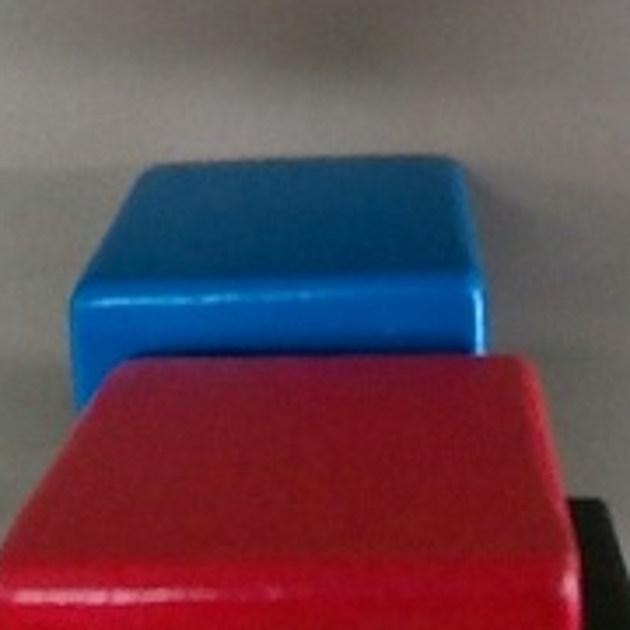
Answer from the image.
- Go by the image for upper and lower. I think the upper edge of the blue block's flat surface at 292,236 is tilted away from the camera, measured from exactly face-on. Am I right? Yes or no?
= Yes.
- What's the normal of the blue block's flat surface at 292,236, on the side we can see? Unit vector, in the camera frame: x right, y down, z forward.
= (-0.05, -0.90, -0.44)
